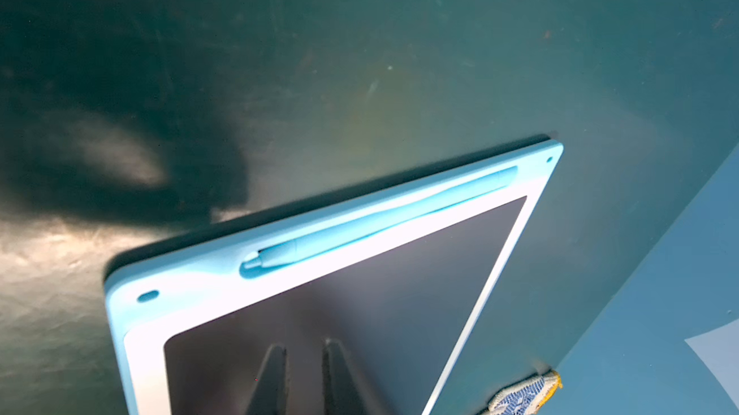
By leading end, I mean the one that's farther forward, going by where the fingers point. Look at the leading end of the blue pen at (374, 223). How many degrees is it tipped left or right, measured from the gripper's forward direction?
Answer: 62 degrees right.
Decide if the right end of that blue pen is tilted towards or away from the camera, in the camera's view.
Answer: Away.
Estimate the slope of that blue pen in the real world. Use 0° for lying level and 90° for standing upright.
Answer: 0 degrees.
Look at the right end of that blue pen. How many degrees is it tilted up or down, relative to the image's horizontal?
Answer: 19 degrees up.
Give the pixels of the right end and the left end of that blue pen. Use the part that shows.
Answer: (517, 174) and (240, 269)
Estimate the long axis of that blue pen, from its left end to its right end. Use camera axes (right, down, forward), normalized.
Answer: x=0.80, y=-0.25, z=0.55
